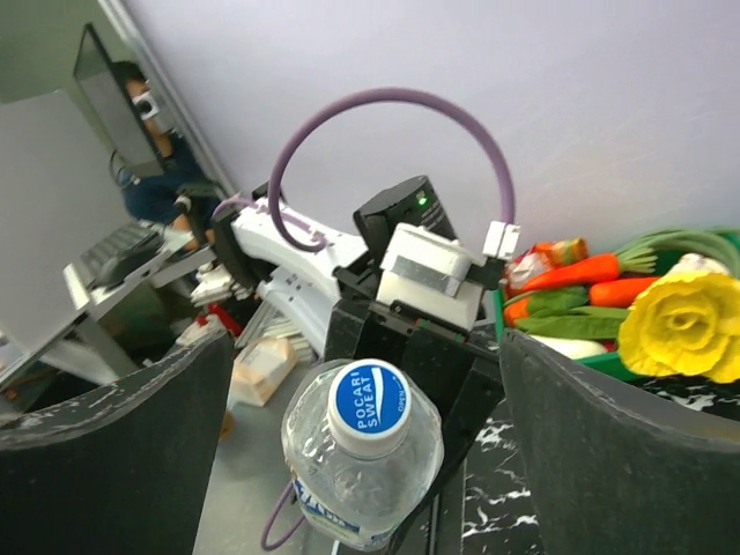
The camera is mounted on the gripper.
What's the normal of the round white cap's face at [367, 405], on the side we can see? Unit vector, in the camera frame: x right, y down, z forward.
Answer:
[-0.07, -0.42, -0.90]
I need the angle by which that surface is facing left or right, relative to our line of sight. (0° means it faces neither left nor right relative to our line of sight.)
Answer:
5° left.
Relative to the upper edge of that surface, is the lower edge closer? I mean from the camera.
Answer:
Yes.
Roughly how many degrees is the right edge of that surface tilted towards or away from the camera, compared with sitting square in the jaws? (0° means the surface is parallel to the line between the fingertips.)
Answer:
3° towards.
